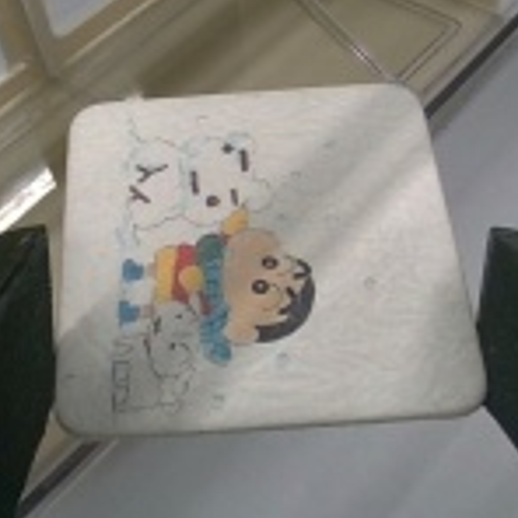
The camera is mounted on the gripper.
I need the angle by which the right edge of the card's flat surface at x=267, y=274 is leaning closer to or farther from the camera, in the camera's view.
3° farther.
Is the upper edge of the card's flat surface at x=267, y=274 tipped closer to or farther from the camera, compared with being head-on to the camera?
Farther.
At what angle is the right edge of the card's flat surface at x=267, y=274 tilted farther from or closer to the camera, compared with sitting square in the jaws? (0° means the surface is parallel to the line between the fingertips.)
1° closer.
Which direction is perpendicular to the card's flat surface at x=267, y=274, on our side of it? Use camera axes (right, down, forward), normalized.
x=0.04, y=-0.48, z=-0.88
